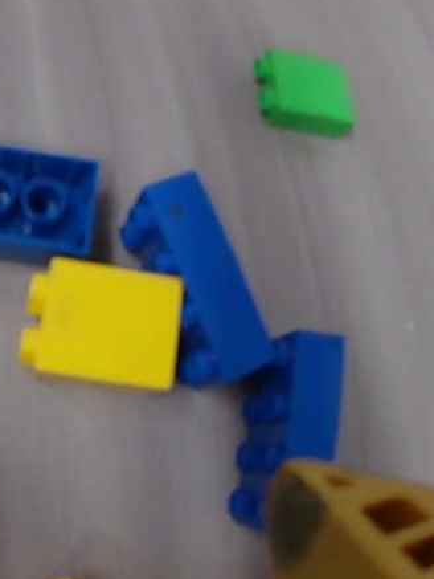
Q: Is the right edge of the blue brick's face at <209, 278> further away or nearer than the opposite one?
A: Further away.
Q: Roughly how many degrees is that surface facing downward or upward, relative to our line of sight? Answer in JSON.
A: {"direction": "up", "degrees": 15}
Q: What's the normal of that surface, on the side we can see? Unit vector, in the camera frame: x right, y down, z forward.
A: [0.34, -0.23, -0.91]
